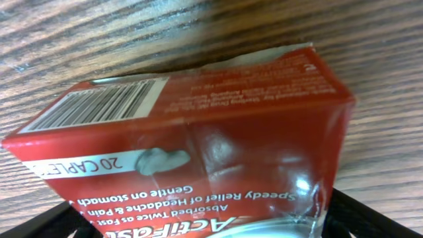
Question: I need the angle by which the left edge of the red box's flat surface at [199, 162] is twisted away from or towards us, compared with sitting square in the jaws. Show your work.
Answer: Normal (right, down, forward): [-0.03, 0.59, -0.81]
Line between the fingertips: [1.00, 0.01, 0.00]
Result: away by 2°

